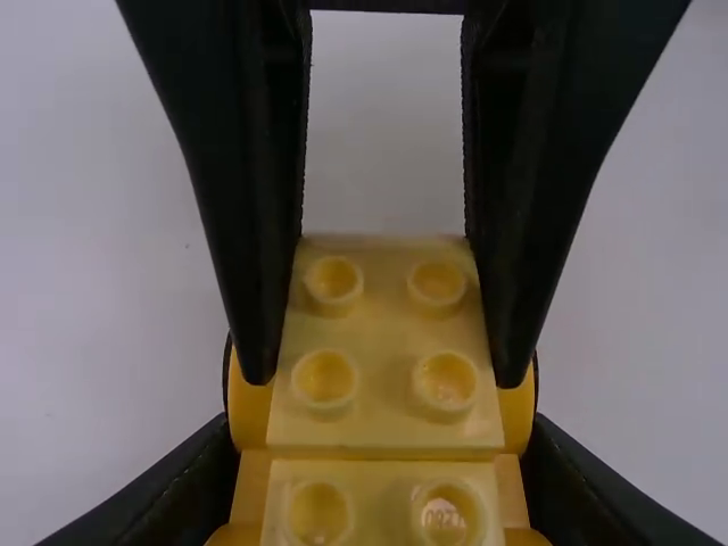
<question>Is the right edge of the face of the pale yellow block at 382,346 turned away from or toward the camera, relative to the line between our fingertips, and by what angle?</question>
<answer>0°</answer>
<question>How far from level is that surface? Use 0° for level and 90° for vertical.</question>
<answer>5°</answer>
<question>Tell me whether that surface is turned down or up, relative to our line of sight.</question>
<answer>Up</answer>
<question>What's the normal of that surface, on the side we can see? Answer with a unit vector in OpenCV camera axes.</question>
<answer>x=-0.02, y=-0.51, z=-0.86</answer>
